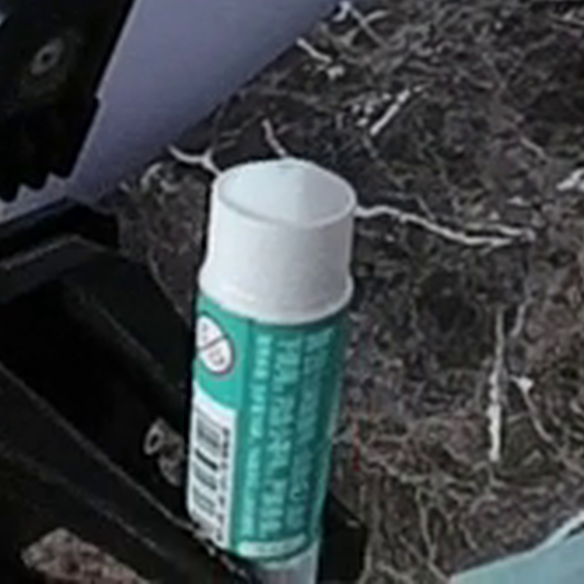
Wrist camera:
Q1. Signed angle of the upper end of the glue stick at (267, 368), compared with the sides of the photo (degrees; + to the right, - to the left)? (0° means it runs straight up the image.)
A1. 6

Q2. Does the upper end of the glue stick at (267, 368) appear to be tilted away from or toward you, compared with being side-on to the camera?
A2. Toward.

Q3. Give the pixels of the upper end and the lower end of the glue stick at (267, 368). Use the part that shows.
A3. (287, 158) and (246, 579)

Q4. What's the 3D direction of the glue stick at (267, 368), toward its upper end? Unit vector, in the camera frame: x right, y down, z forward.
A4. (0.09, -0.87, -0.49)

